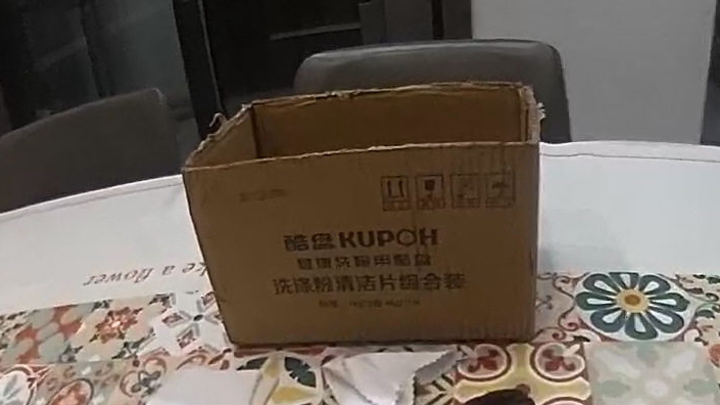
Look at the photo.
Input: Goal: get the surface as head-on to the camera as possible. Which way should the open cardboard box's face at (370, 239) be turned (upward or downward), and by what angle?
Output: turn it 31° up
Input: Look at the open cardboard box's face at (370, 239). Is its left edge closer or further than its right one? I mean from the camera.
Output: further
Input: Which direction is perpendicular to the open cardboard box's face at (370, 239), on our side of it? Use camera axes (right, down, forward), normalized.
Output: [-0.19, 0.46, -0.87]
